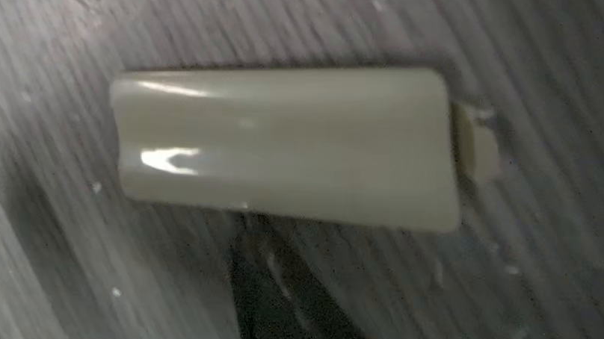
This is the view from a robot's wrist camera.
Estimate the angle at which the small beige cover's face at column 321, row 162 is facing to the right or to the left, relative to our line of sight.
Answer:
To the left by 4 deg
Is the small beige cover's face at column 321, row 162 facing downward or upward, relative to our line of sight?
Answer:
Downward
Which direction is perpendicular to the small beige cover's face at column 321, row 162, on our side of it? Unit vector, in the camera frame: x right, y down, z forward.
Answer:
[-0.10, 0.41, -0.91]
